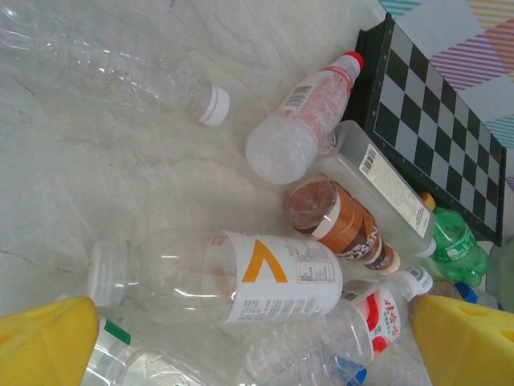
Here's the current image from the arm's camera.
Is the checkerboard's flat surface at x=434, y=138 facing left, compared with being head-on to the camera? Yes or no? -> No.
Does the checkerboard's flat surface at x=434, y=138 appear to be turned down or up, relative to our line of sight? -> Up.
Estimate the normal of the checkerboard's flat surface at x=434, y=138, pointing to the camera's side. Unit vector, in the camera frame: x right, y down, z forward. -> x=0.56, y=-0.10, z=-0.83
